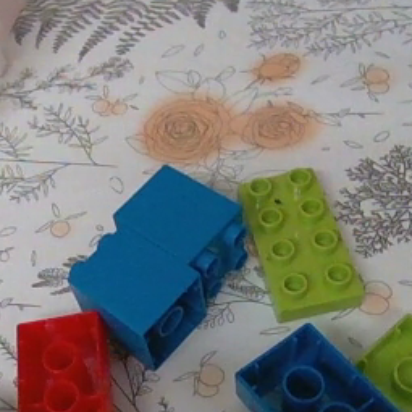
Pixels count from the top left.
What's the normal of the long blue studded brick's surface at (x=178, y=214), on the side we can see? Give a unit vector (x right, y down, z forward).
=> [-0.08, -0.63, -0.77]
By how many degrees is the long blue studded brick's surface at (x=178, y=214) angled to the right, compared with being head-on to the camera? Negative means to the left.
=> -8
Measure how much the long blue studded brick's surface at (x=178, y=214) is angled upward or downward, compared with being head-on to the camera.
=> up by 38°
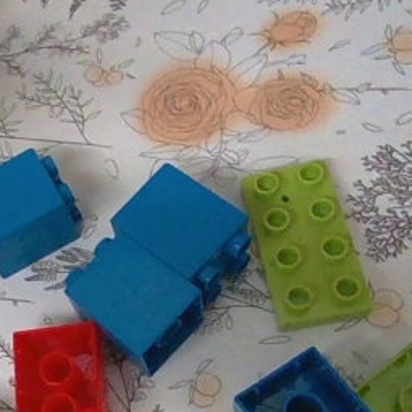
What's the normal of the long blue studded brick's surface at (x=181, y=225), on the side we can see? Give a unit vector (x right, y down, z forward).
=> [-0.03, -0.49, -0.87]
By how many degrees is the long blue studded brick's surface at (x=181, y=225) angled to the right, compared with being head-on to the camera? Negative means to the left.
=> -4
